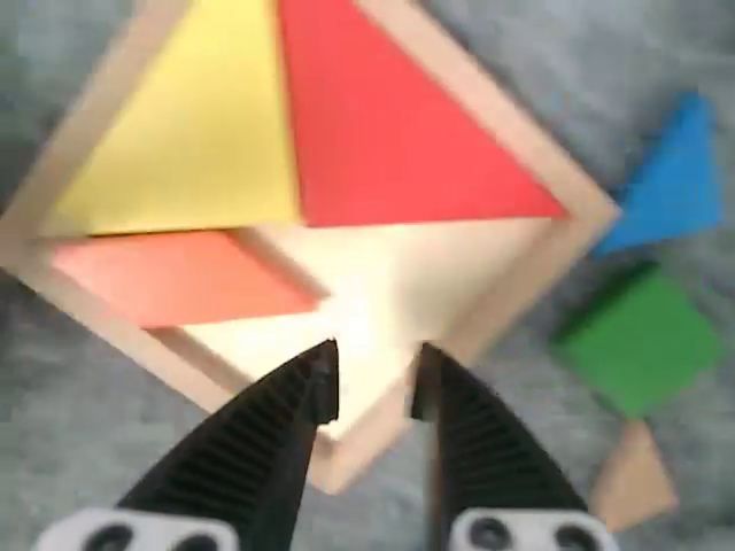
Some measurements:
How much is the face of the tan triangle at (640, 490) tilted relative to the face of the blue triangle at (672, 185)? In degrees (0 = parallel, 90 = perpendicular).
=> 0°
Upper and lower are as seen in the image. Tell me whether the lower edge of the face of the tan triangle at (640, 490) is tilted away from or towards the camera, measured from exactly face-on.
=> away
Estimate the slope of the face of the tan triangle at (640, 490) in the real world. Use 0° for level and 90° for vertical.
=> 3°
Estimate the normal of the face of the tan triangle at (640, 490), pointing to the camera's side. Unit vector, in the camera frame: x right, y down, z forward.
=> (-0.01, 0.29, -0.96)
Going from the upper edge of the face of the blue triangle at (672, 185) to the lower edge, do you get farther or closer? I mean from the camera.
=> farther
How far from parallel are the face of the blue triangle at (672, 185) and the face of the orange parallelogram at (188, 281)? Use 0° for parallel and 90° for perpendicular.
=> 2°
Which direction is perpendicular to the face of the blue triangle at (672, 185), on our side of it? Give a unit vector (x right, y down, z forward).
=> (-0.01, 0.28, -0.96)
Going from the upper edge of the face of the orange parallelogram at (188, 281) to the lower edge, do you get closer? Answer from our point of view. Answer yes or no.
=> no
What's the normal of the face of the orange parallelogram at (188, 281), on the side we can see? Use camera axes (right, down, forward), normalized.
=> (-0.02, 0.31, -0.95)
